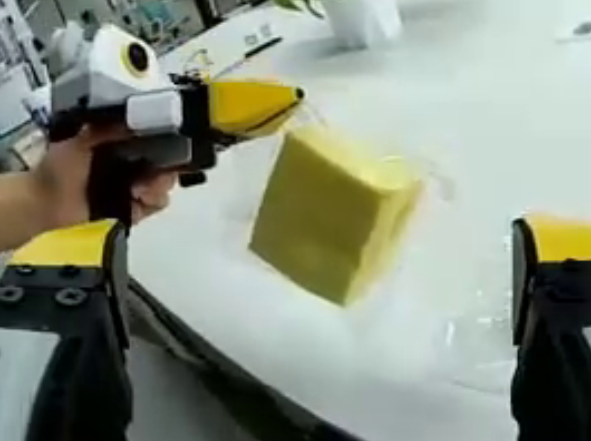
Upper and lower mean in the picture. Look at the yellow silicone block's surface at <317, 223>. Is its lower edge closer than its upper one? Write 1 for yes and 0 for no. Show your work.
Normal (right, down, forward): (-0.60, 0.18, -0.78)
Result: 0

